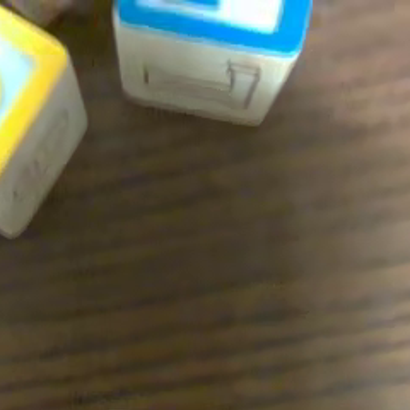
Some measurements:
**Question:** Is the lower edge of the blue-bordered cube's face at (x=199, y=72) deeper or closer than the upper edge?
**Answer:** Deeper

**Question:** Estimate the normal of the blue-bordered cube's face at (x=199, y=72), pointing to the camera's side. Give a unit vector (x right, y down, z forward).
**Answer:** [-0.19, 0.95, -0.23]

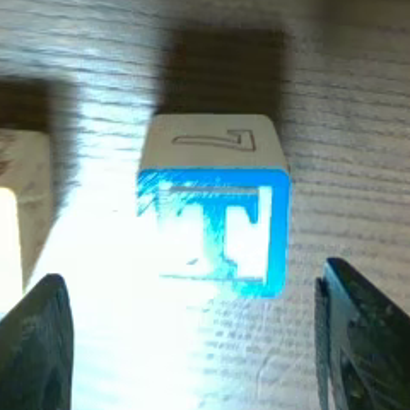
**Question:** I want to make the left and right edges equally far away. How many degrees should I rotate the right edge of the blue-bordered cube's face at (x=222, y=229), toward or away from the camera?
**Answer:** Turn it 3° toward the camera

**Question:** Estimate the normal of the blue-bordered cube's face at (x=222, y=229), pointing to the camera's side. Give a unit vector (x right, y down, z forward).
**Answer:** [0.02, 0.43, -0.90]

